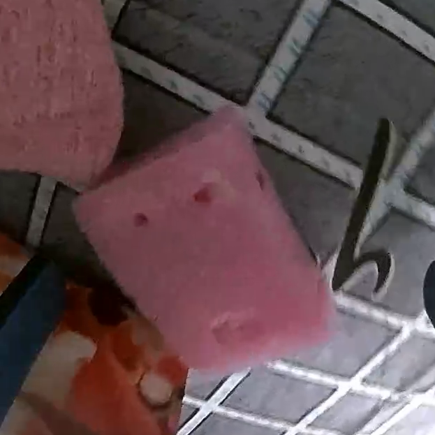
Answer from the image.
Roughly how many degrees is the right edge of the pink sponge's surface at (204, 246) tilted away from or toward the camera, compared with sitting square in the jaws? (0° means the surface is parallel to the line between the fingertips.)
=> toward by 1°
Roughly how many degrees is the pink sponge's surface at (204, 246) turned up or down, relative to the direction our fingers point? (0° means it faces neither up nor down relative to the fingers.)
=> up by 2°
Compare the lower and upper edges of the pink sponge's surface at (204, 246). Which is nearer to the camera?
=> upper
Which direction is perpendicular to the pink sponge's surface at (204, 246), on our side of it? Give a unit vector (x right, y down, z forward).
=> [-0.06, 0.40, -0.91]
